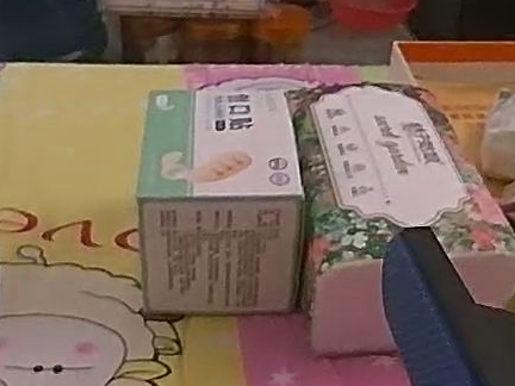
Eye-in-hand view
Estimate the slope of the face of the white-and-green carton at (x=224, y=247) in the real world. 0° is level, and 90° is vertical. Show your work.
Normal (right, down, forward): [0.05, 0.56, -0.83]
Up: [0.05, -0.80, -0.60]
Result: 87 degrees
